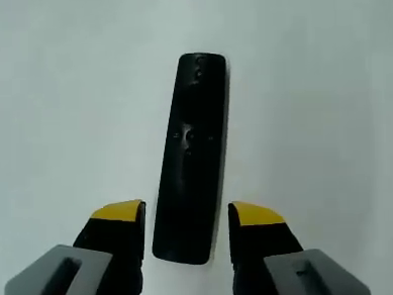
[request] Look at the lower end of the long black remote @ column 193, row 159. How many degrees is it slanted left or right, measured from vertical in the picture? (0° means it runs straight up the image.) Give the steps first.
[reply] Ends: lower column 180, row 263; upper column 204, row 53
Result: left by 7 deg
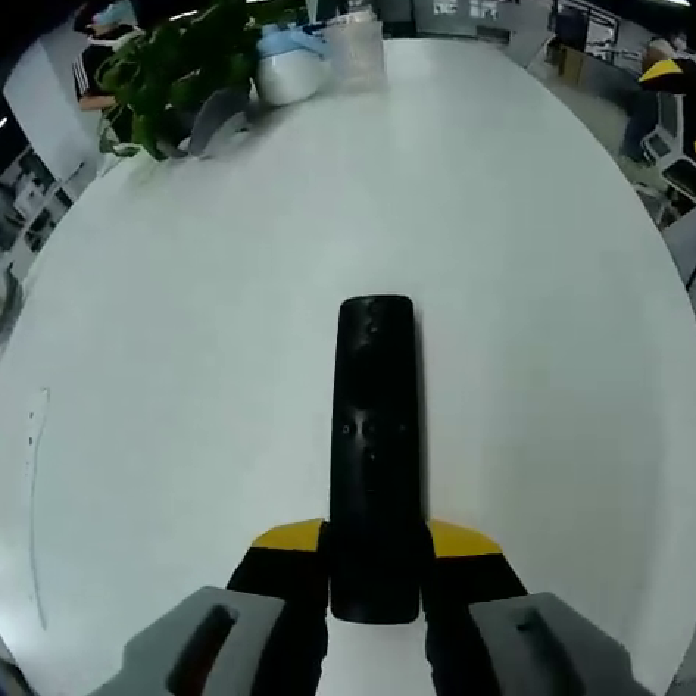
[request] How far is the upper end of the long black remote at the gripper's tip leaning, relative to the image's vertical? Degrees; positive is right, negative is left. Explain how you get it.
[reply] Ends: upper column 377, row 295; lower column 375, row 623
Result: 1
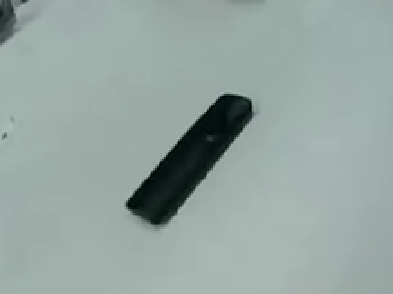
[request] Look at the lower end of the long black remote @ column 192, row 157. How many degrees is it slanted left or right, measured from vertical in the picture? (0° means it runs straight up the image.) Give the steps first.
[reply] Ends: lower column 142, row 220; upper column 242, row 95
Result: left by 39 deg
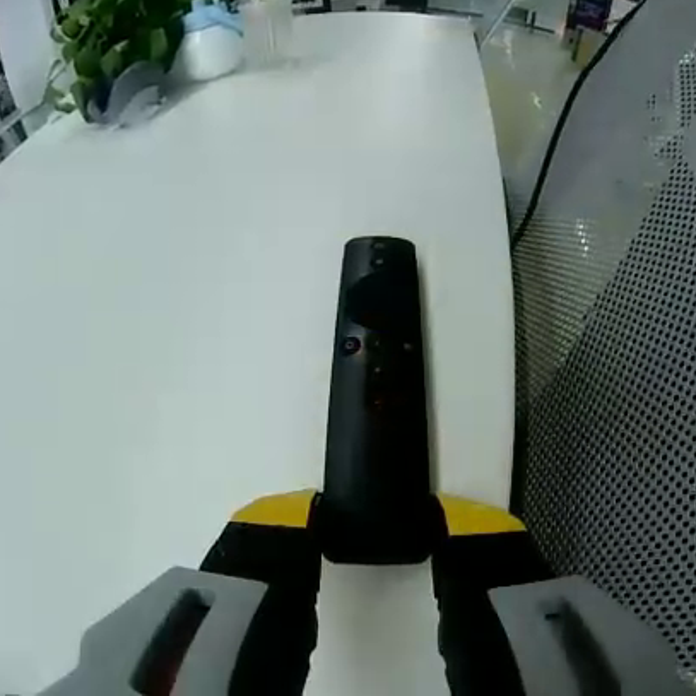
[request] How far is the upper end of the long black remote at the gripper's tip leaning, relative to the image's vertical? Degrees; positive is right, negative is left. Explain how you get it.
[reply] Ends: upper column 379, row 236; lower column 376, row 563
Result: 1
